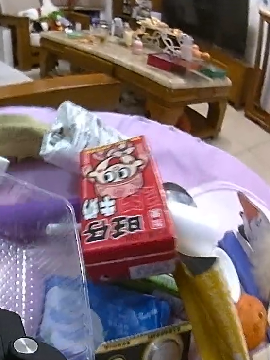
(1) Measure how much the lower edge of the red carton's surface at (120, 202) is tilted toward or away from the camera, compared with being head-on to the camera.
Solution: 47° toward
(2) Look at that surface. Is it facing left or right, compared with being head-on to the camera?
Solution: left
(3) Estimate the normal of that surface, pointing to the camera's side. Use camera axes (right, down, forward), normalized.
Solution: [-0.17, -0.76, -0.62]
